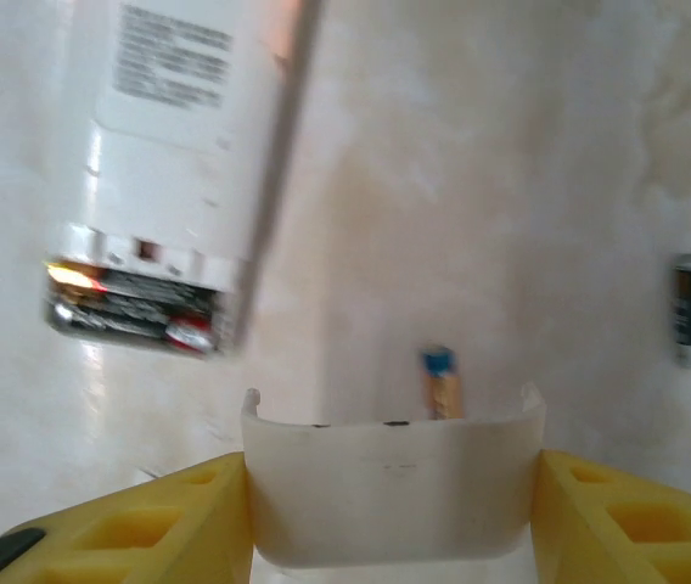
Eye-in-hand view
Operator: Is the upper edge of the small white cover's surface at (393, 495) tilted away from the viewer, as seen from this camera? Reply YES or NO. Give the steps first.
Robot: Normal (right, down, forward): [-0.01, 0.27, -0.96]
Result: NO
